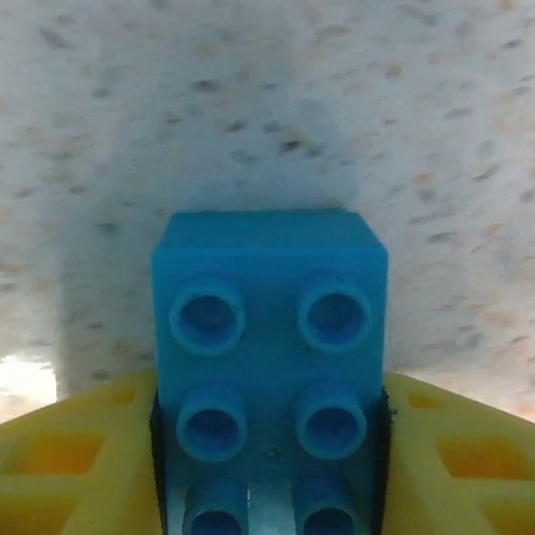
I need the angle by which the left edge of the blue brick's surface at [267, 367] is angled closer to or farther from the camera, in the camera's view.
2 degrees closer to the camera
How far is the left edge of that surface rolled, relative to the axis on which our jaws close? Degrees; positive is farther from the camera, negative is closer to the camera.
-3
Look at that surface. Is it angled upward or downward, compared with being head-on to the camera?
Downward
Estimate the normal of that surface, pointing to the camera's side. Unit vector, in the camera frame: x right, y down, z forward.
(0.04, 0.31, -0.95)
